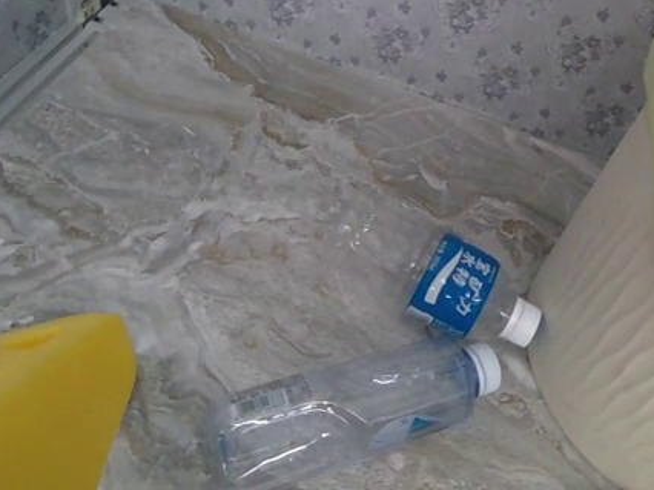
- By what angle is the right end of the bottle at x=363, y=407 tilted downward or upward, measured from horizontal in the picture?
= Upward by 18 degrees
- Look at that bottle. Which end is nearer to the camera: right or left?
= The left end
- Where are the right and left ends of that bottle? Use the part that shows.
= x=498, y=362 and x=216, y=455
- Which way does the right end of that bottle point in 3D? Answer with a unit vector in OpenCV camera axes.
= [0.95, -0.19, 0.24]
